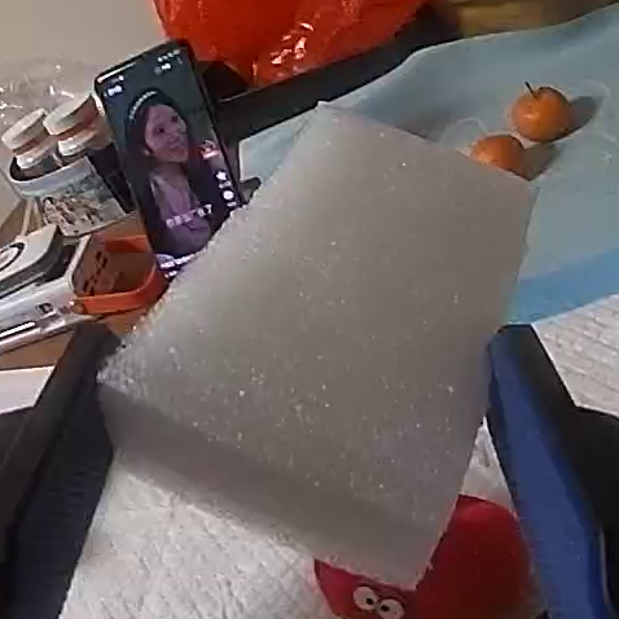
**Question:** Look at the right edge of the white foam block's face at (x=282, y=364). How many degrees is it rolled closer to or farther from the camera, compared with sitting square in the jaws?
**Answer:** 4 degrees farther from the camera

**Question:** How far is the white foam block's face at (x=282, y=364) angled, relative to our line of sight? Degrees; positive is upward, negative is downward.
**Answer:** 39

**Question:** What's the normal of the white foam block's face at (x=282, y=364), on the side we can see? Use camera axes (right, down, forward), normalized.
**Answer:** x=0.07, y=-0.68, z=-0.73

